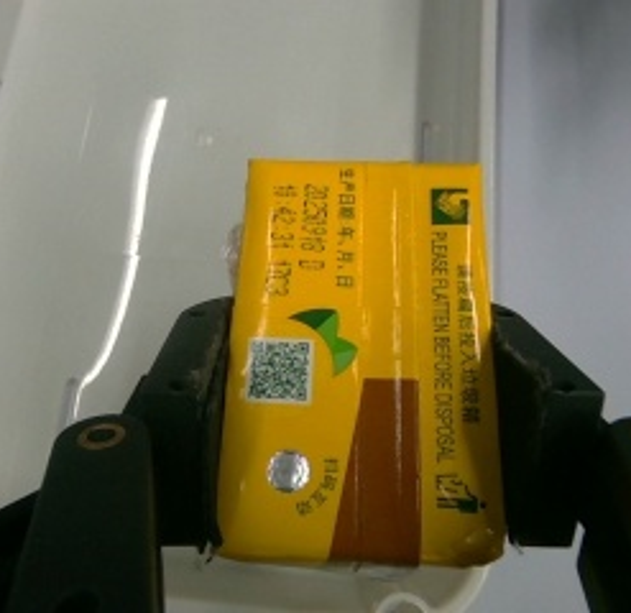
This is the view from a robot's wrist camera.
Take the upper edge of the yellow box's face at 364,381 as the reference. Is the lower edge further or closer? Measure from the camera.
Closer.
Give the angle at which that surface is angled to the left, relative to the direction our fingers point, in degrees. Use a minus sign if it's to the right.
1
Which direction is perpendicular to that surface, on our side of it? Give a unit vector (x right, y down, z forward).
(0.02, -0.35, -0.94)
